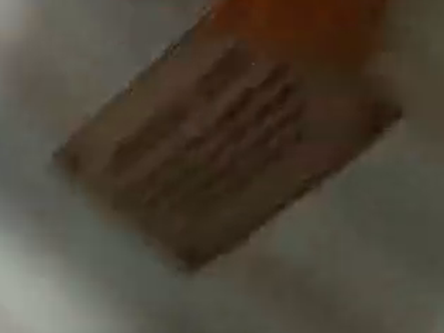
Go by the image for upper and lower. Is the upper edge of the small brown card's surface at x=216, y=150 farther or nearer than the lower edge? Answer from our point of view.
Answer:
Nearer
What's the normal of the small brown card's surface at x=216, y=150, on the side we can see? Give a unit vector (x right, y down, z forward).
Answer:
[-0.16, 0.56, -0.81]
